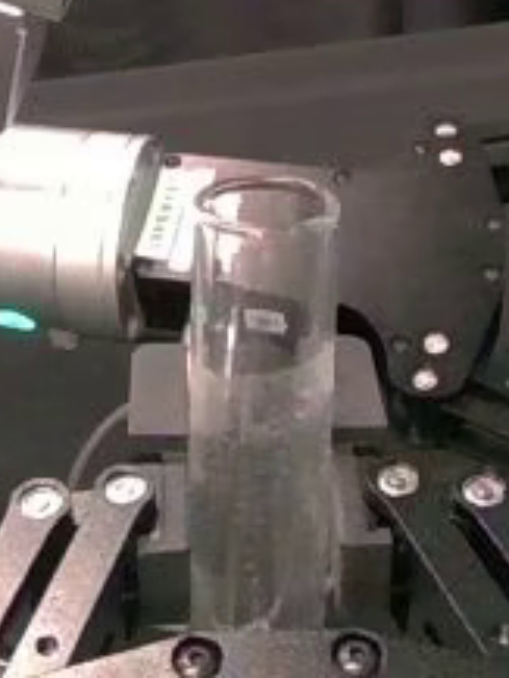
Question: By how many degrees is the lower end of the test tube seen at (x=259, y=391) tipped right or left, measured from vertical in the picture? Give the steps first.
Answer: Ends: lower (x=254, y=632); upper (x=264, y=175)
Result: 1 degree left

